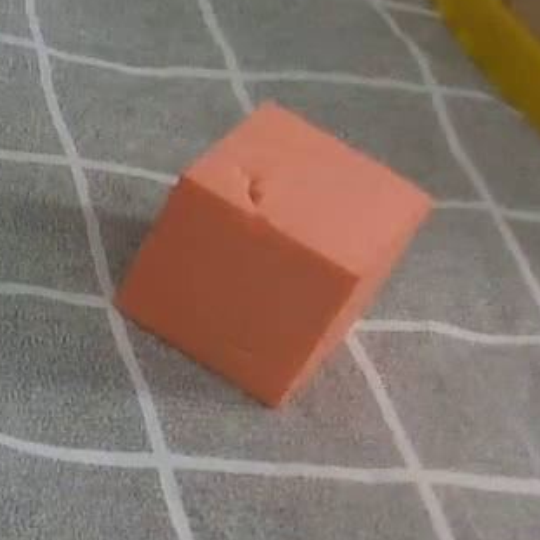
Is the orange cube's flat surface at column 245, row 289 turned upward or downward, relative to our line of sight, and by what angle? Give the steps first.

Normal (right, down, forward): [-0.37, 0.39, -0.84]
Result: downward by 26°

